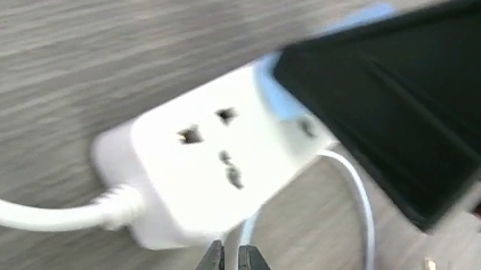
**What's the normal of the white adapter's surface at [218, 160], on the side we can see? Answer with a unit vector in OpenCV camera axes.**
(0.64, -0.23, -0.73)

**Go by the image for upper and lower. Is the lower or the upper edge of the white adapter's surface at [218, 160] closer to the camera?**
the lower edge

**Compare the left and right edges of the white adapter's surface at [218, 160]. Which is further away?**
the right edge

